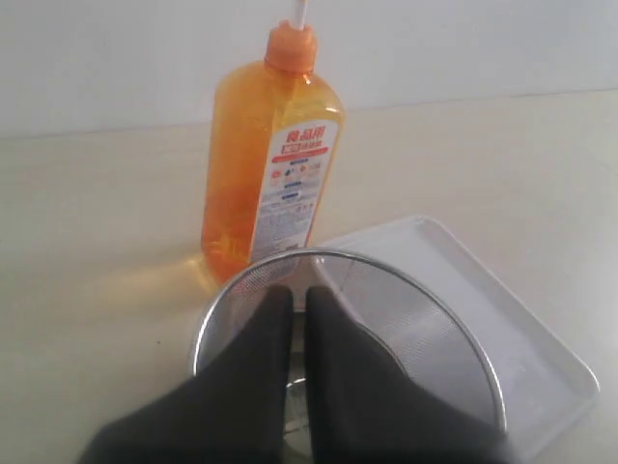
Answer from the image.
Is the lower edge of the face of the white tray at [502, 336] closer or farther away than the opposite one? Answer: closer
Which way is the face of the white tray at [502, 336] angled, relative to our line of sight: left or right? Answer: right
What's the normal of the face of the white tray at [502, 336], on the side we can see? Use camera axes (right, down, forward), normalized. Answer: (0.21, -0.71, -0.68)
